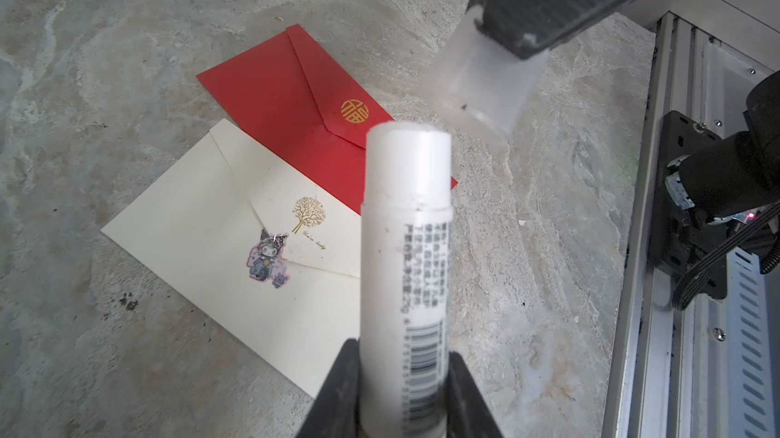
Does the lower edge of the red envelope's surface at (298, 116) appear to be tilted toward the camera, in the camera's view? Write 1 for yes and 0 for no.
1

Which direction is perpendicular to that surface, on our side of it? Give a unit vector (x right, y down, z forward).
x=0.17, y=-0.32, z=-0.93

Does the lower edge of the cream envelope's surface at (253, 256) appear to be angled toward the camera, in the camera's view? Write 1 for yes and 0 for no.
1

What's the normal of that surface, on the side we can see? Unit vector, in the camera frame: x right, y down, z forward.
x=0.18, y=-0.29, z=-0.94

